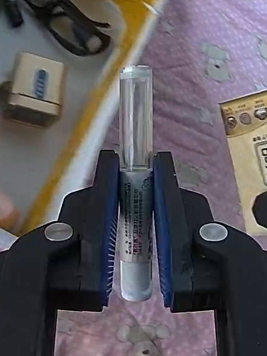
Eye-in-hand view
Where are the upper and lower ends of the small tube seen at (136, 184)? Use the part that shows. (137, 66) and (135, 300)
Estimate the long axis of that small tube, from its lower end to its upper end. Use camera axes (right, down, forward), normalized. [0.01, -0.99, -0.16]
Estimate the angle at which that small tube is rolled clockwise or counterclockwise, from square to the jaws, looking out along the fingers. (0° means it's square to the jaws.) 0 degrees
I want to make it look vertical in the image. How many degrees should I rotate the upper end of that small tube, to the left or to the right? Turn it 1 degree to the left
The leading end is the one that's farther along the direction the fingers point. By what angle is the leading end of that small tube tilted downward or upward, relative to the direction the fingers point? 67 degrees upward
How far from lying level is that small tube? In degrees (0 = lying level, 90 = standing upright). 16 degrees
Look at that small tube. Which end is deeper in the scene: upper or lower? The lower end
